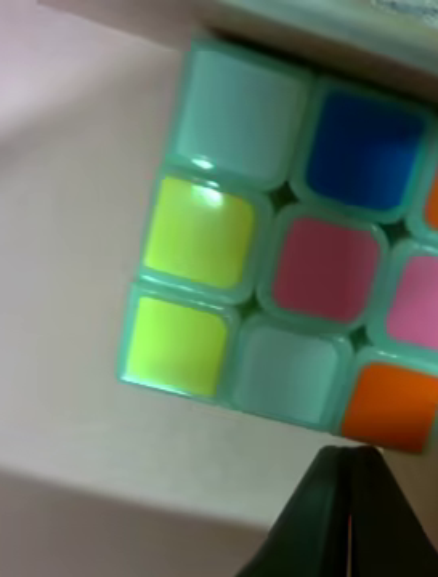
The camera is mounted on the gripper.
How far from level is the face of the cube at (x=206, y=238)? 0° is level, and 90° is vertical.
2°
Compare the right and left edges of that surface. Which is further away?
the left edge
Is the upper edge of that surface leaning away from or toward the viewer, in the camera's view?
toward the viewer
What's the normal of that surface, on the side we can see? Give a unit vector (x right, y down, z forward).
[-0.16, 0.24, -0.96]
